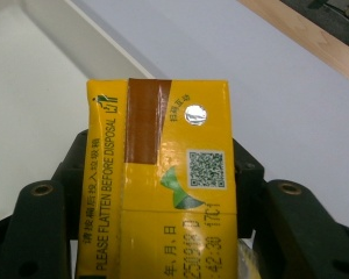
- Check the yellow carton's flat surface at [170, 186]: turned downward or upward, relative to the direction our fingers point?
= up
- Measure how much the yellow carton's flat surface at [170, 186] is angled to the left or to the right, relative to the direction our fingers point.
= left by 2°
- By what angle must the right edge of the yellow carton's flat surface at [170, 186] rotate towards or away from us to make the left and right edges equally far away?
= turn it towards us by 6°
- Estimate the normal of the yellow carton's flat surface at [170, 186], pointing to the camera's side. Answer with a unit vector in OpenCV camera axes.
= x=0.12, y=-0.26, z=-0.96
